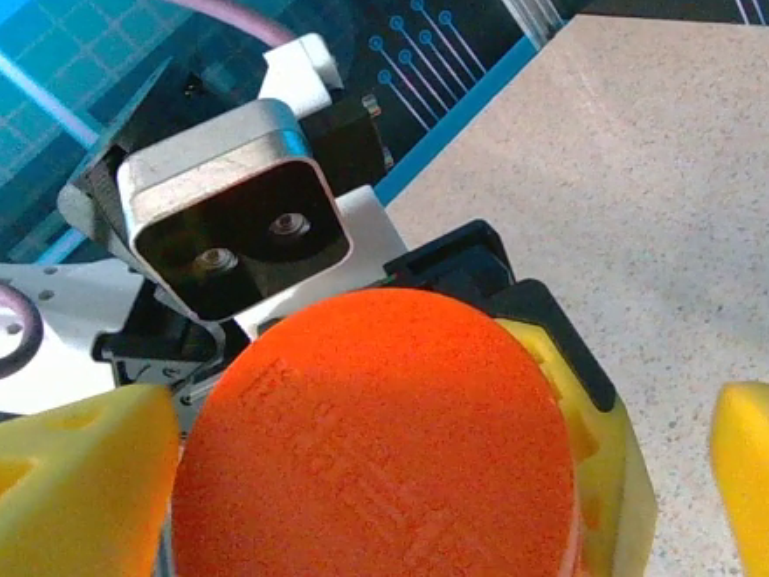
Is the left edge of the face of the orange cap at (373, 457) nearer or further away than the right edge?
further away
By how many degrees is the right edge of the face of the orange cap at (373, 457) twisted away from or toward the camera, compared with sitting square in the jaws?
7 degrees toward
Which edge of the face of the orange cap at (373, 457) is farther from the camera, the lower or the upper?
upper
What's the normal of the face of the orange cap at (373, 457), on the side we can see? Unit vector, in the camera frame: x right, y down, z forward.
(-0.19, -0.52, -0.83)
